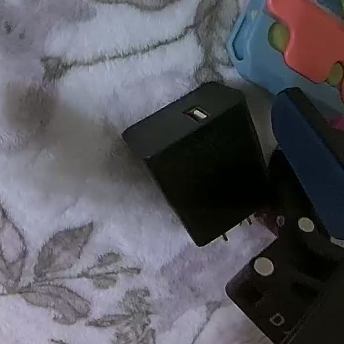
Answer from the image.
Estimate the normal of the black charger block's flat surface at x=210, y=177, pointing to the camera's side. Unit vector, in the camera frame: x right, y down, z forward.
[0.33, 0.43, -0.84]

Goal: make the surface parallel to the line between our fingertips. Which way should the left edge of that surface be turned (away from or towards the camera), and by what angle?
Turn it 10° away from the camera.

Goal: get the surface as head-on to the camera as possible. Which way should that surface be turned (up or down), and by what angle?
Turn it 29° up.

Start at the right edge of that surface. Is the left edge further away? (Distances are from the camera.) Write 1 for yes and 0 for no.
0

